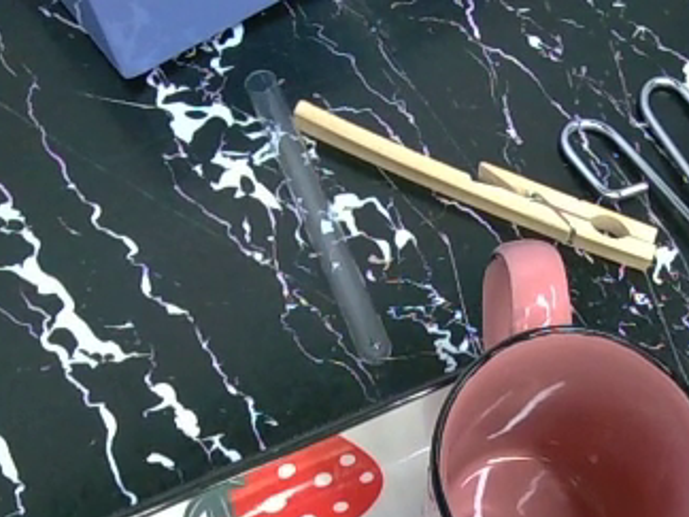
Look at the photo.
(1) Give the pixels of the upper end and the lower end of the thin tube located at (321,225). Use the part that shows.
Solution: (256,71) and (378,362)
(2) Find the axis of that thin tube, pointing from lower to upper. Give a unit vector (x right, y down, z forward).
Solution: (-0.32, -0.79, 0.52)
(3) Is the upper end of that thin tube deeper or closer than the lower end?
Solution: deeper
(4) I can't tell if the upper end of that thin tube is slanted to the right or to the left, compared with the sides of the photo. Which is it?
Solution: left
